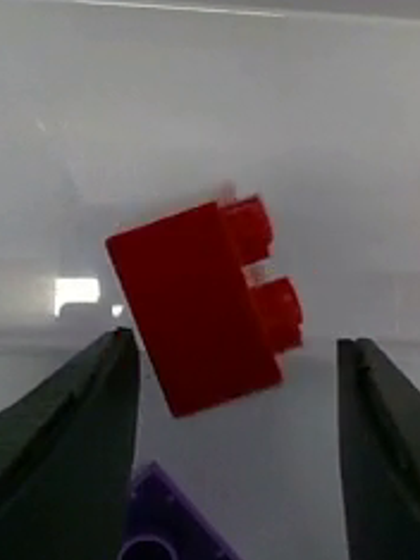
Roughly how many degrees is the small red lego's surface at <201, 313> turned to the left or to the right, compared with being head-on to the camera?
6° left
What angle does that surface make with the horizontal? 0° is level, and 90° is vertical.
12°
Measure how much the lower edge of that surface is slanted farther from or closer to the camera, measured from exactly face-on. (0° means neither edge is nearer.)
8° farther
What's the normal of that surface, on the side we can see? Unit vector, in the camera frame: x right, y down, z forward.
(-0.09, 0.10, -0.99)
